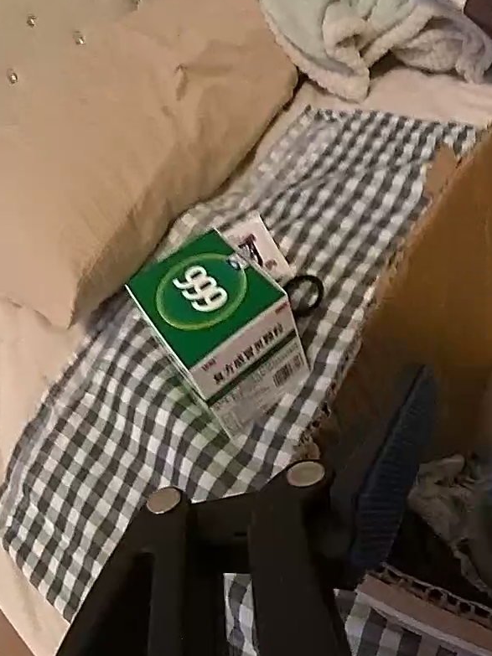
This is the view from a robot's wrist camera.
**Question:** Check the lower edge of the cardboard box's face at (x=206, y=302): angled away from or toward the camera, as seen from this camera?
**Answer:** toward

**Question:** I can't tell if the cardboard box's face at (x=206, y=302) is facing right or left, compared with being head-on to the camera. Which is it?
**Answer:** left

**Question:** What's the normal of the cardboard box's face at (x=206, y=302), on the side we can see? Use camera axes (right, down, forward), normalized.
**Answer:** (-0.22, -0.62, -0.75)

